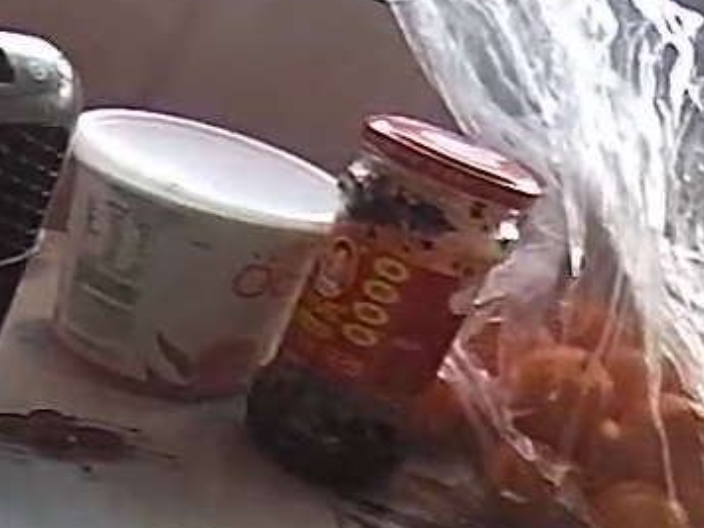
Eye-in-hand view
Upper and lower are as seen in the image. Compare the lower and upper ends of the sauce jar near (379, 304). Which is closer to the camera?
upper
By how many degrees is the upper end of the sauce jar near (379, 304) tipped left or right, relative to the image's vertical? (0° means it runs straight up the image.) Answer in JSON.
{"direction": "right", "degrees": 25}
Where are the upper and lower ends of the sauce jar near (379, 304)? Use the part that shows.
(460, 136) and (301, 476)
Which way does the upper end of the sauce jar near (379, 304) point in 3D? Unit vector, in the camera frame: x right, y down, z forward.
[0.37, -0.88, -0.29]
